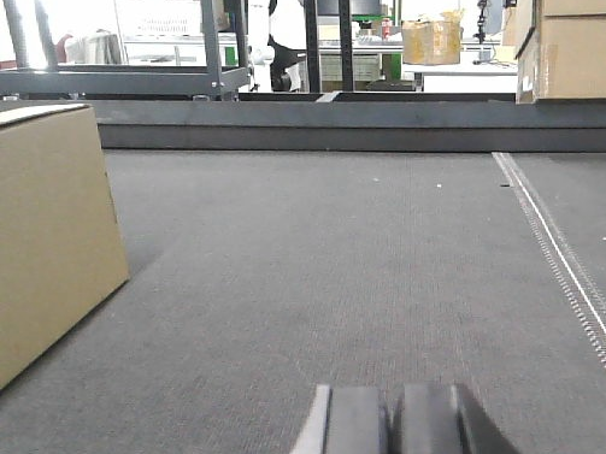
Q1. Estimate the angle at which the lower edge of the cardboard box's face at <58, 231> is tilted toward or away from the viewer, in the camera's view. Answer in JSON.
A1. {"direction": "toward", "degrees": 4}

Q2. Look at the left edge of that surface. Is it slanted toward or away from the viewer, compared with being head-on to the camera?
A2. Toward.

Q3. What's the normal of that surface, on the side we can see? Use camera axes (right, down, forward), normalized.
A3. x=0.98, y=-0.03, z=-0.21

